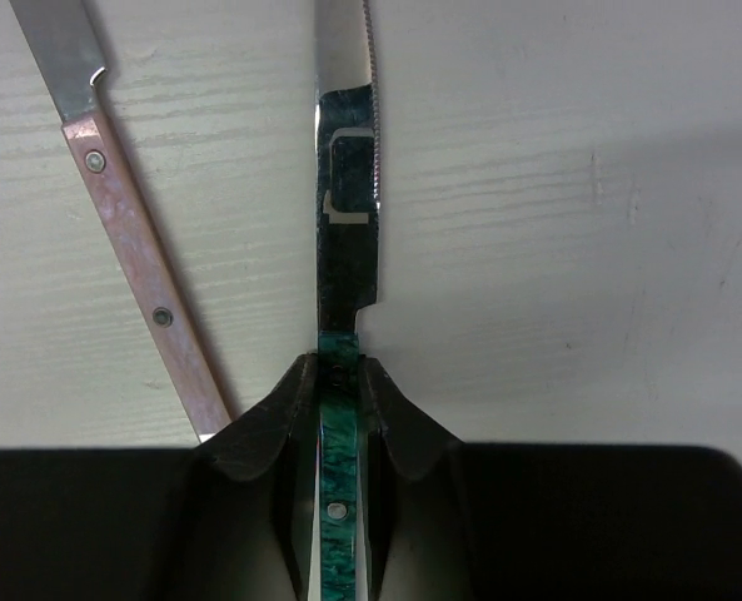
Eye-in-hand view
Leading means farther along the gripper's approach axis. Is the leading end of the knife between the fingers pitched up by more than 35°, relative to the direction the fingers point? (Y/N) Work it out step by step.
Ends: upper column 353, row 0; lower column 333, row 600
Axis, lower to upper (right, down, forward): [0.04, -0.98, -0.21]
Fingers: [-0.04, -0.76, 0.65]
Result: Y
